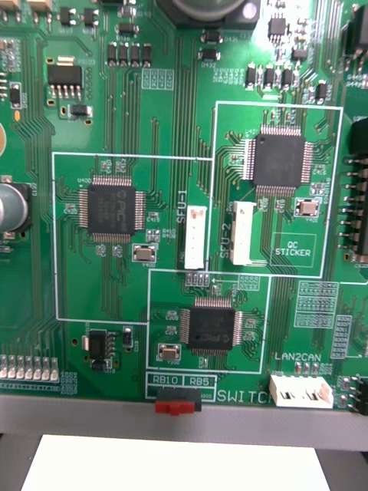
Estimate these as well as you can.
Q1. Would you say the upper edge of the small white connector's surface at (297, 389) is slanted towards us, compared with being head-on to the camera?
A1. No.

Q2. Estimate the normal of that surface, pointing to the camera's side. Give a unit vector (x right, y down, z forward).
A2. (0.04, -0.78, -0.63)

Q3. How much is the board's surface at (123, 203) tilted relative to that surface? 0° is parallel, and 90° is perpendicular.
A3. 61 degrees.

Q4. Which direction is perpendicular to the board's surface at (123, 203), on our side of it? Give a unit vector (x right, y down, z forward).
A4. (-0.01, 0.17, -0.99)

